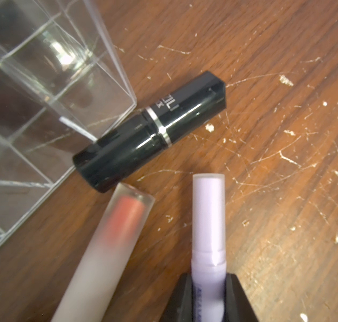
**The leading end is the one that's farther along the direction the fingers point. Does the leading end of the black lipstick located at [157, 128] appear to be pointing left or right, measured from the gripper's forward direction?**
right

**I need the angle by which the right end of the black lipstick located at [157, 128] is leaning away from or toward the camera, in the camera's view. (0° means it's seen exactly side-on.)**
5° away

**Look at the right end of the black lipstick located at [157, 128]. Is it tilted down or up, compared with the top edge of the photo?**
up

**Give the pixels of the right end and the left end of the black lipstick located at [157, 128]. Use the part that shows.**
[224, 83] and [83, 178]

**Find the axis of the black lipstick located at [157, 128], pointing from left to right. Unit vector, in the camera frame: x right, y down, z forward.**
(0.83, -0.56, 0.04)

